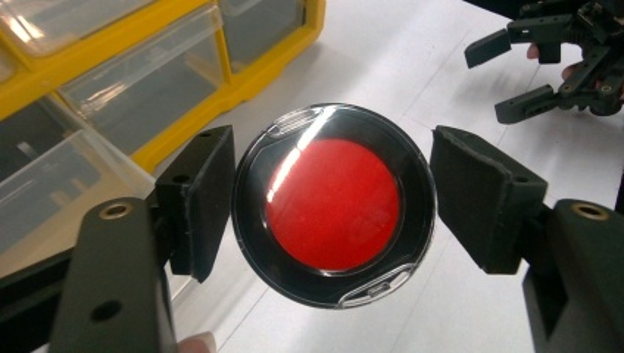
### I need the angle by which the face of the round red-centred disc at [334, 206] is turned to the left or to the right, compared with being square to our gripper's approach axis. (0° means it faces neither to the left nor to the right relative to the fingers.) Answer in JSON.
{"direction": "right", "degrees": 2}

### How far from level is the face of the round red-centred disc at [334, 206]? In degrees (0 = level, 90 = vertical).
20 deg

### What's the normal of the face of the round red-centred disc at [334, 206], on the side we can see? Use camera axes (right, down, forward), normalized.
(0.03, -0.20, -0.98)

